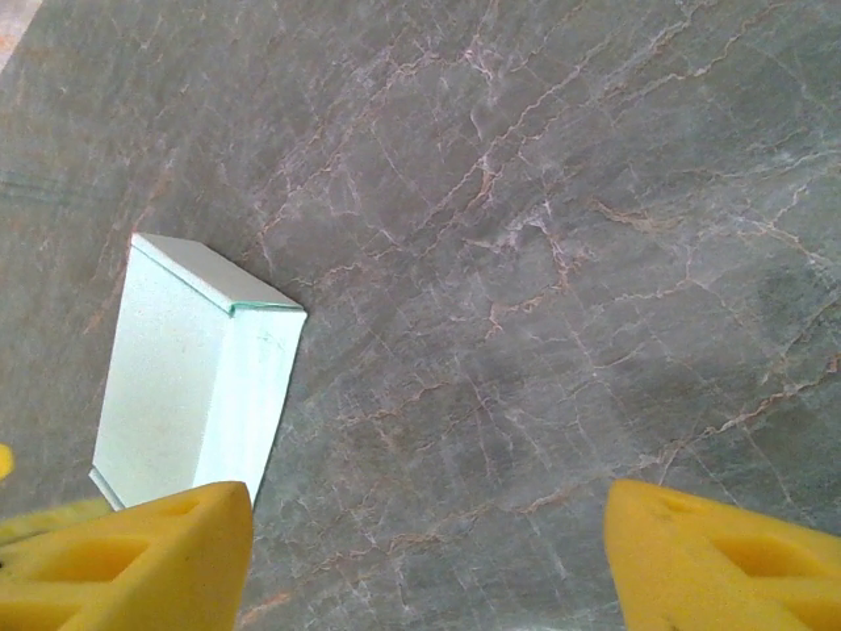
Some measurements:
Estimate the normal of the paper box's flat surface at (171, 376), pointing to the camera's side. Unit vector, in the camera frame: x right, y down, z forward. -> [-0.59, 0.02, -0.81]
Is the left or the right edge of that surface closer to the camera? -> Right
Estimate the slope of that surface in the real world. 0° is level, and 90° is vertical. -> 1 degree
